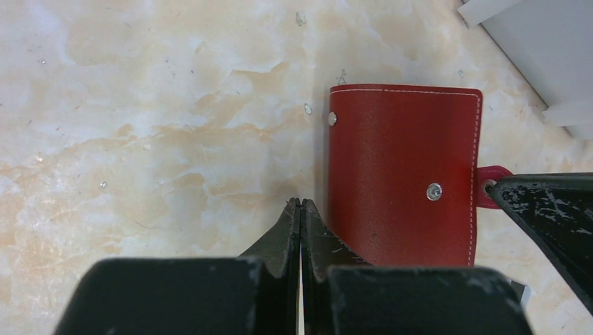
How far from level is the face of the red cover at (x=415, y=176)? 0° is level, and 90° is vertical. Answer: 7°
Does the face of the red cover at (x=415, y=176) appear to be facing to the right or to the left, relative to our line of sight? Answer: Right
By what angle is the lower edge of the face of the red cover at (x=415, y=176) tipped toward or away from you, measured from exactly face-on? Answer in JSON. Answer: {"direction": "away", "degrees": 7}
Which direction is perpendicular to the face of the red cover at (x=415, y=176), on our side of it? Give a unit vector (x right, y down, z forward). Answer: (0.15, 0.08, -0.99)
